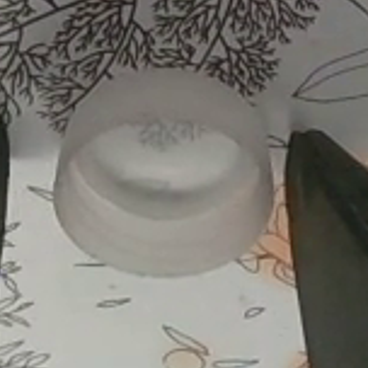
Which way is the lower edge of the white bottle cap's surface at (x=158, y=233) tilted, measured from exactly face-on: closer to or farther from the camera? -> farther from the camera
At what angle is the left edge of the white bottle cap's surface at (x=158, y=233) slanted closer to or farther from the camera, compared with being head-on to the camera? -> farther from the camera by 4 deg
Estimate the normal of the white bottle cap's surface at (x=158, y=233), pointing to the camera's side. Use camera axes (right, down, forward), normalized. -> x=-0.03, y=0.47, z=-0.88
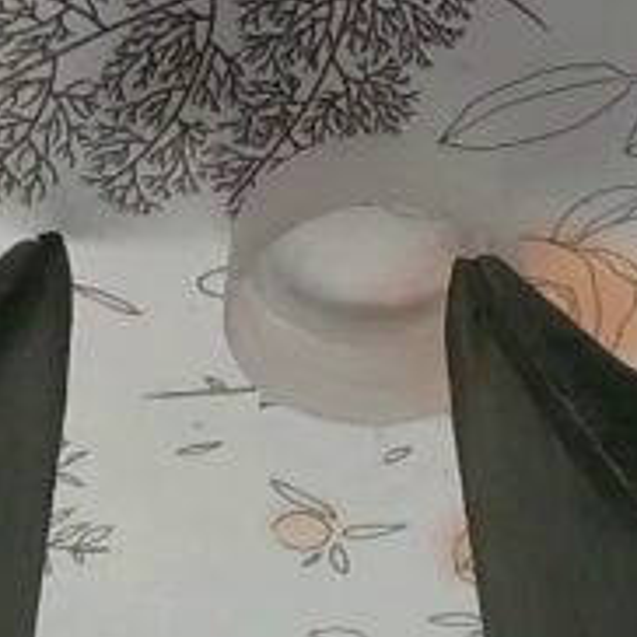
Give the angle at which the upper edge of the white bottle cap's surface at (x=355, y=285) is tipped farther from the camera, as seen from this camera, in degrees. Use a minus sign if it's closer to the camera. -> -40
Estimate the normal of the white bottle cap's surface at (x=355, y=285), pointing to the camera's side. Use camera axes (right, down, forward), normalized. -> x=0.02, y=0.66, z=-0.75
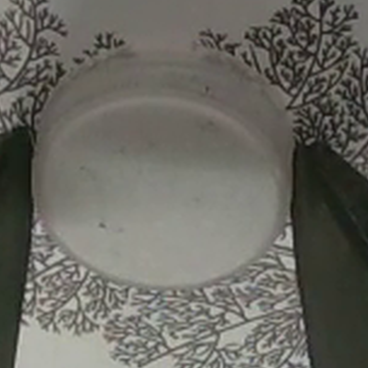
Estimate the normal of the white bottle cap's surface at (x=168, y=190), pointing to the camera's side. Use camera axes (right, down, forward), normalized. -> x=-0.02, y=0.58, z=-0.82
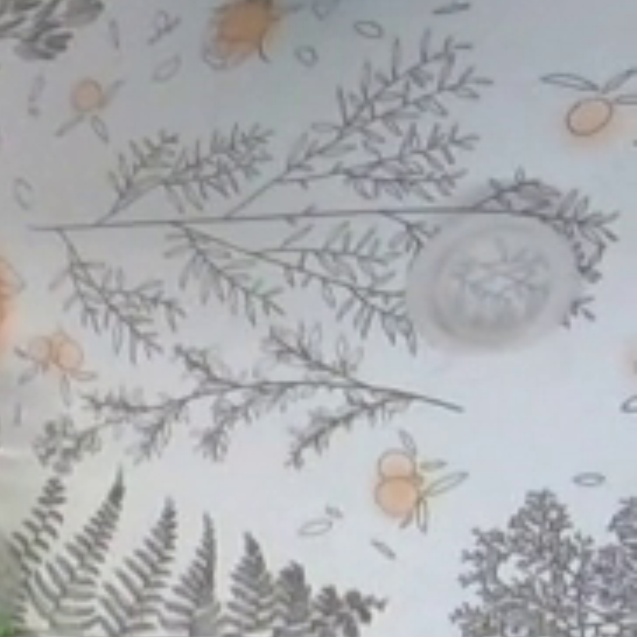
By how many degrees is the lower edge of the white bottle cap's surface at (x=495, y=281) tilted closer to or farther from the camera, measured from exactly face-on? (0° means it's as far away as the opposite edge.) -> closer to the camera by 4 deg
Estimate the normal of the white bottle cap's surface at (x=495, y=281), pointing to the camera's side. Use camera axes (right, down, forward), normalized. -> x=-0.45, y=-0.05, z=-0.89
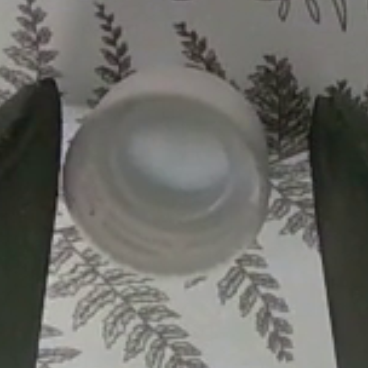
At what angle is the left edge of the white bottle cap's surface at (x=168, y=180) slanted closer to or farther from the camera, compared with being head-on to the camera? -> farther from the camera by 5 deg
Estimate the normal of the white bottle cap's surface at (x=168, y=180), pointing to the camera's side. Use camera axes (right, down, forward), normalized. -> x=-0.07, y=0.33, z=-0.94
